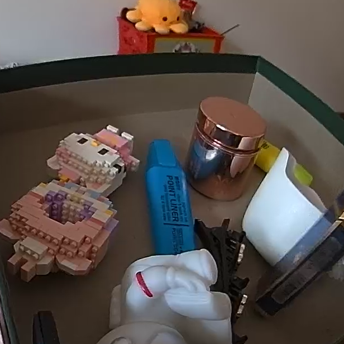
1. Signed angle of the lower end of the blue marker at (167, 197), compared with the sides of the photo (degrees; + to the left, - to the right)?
-9
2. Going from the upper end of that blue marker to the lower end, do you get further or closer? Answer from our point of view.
Closer
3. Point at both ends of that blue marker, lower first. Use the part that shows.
(175, 254) and (156, 139)
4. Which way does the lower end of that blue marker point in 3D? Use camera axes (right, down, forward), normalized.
x=0.15, y=0.71, z=-0.69
